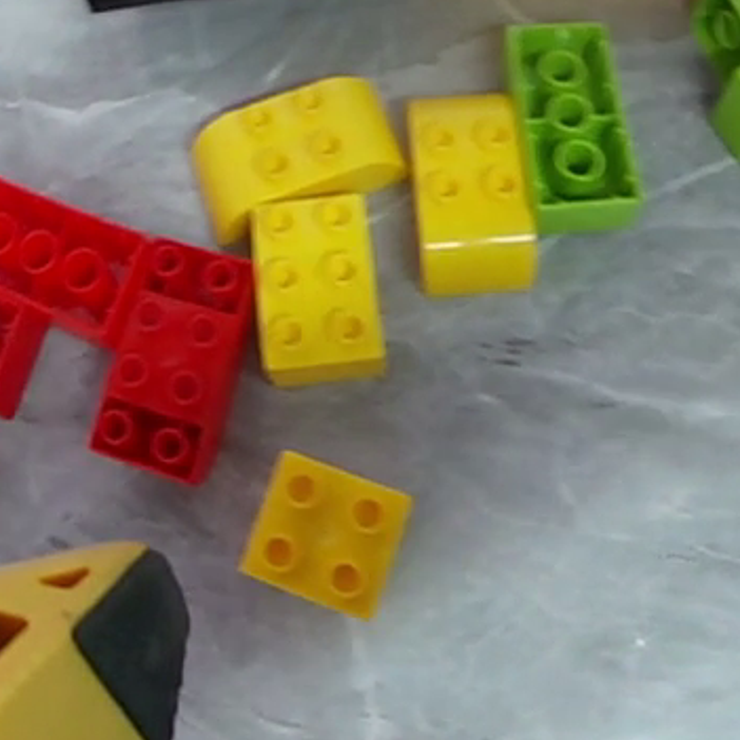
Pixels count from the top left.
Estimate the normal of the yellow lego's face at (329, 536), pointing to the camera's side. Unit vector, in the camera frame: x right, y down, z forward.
[-0.03, -0.25, -0.97]
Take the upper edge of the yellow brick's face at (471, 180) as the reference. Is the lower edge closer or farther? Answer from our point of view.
Closer.
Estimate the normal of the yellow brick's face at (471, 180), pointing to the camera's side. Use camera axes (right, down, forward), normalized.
[-0.04, -0.26, -0.96]
